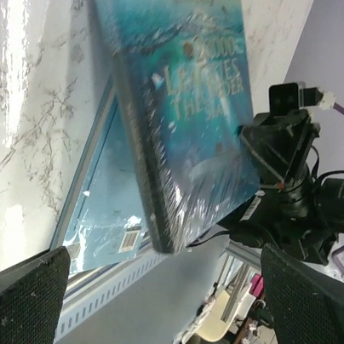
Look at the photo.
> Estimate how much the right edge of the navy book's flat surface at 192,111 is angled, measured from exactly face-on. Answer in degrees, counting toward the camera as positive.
-51
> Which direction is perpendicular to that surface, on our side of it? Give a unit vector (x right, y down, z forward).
[0.74, 0.04, -0.67]
